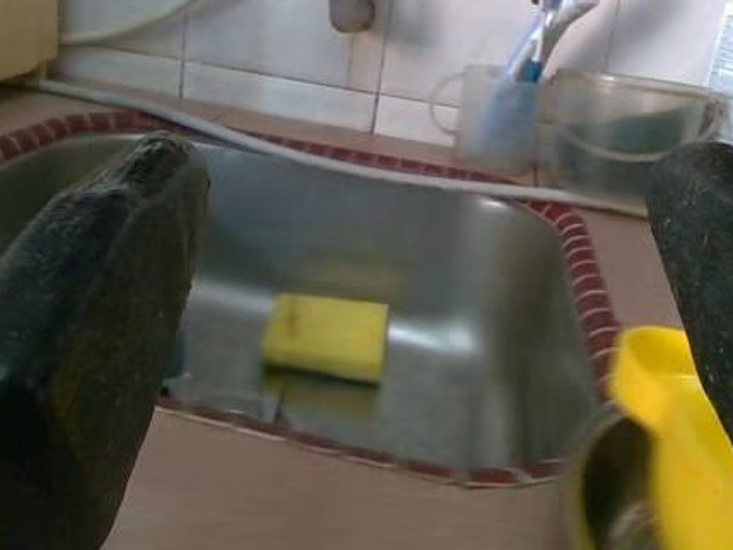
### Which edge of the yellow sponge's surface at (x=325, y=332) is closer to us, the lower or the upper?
lower

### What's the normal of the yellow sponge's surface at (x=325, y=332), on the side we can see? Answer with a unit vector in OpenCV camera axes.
[0.03, -0.72, -0.70]

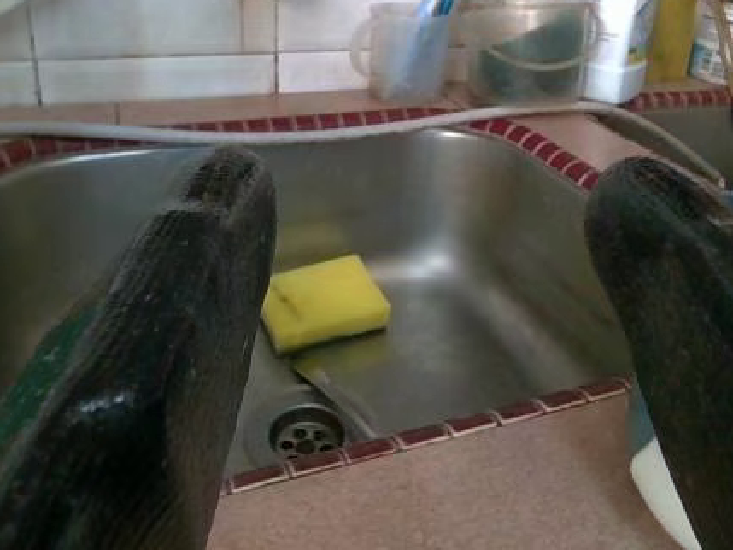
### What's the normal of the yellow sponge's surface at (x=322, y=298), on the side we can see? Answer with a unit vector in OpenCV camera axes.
[0.09, -0.67, -0.74]

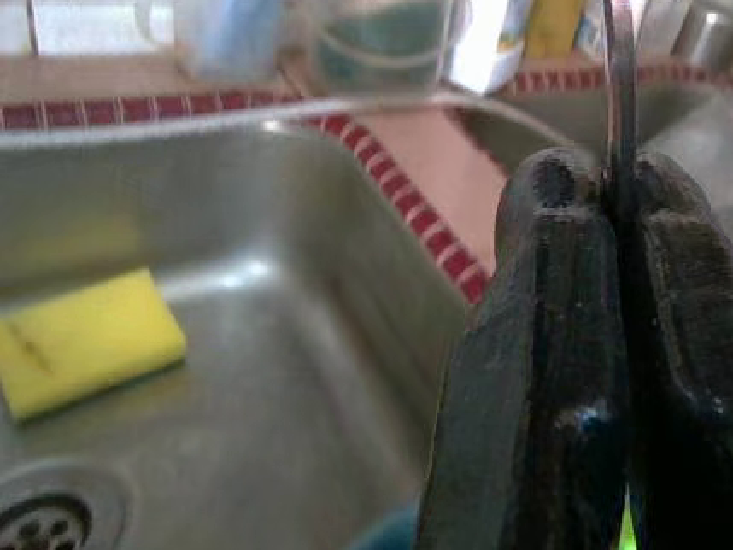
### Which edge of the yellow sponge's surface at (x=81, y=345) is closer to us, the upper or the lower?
lower

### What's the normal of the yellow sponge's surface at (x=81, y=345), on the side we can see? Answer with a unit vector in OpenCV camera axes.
[0.16, -0.52, -0.84]

